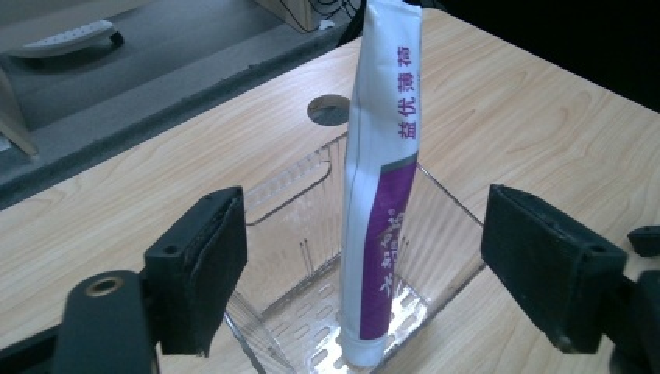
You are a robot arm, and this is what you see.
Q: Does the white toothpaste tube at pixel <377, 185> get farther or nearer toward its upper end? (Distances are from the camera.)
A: Nearer.
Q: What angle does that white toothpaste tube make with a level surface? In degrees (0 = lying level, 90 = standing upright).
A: 57 deg.
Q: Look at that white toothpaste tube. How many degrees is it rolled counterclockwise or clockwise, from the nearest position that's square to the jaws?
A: 3 deg CW.
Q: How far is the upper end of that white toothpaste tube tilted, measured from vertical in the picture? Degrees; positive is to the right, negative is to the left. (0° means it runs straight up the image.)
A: 6
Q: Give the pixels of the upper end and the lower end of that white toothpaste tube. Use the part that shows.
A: <397, 0> and <357, 365>
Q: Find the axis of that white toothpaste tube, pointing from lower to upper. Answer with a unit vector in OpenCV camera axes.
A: (0.05, -0.93, -0.35)
